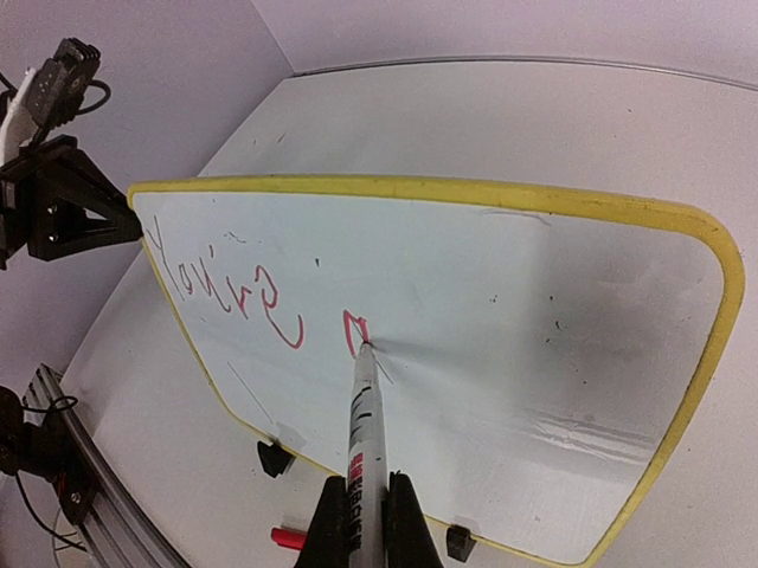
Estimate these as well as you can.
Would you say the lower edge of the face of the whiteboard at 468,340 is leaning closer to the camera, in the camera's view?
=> no
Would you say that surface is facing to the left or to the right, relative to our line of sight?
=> to the left
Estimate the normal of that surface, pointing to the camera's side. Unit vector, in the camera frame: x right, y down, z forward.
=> (-0.54, 0.51, -0.67)
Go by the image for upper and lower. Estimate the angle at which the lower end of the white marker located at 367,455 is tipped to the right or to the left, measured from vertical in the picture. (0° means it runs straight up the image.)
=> to the left by 1°
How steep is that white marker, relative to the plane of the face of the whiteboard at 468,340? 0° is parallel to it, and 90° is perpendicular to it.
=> 52°
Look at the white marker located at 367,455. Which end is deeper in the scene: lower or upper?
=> the upper end
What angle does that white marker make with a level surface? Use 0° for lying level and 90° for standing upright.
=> 35°
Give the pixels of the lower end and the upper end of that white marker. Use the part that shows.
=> 365,567 and 368,343
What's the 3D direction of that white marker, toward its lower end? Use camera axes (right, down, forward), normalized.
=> (0.02, 0.30, -0.95)
